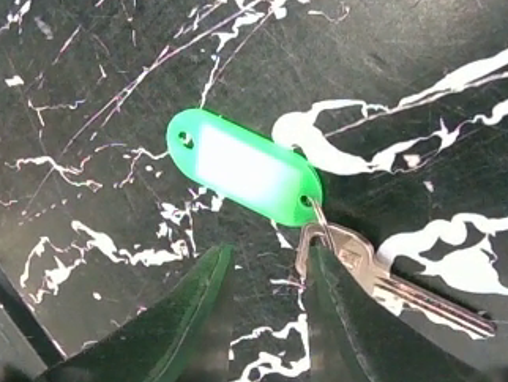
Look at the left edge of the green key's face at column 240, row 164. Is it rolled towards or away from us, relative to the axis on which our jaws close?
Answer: away from us
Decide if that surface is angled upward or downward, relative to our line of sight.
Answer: downward
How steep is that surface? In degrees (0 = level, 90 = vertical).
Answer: 3°
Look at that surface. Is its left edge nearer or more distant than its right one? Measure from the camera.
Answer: more distant
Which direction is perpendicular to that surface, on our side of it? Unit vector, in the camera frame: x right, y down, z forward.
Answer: (-0.55, 0.42, -0.72)
